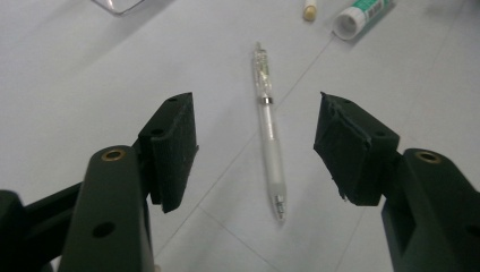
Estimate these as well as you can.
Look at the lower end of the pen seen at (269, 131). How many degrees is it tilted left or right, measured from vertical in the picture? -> right by 7°
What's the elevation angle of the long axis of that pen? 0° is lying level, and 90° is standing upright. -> 1°
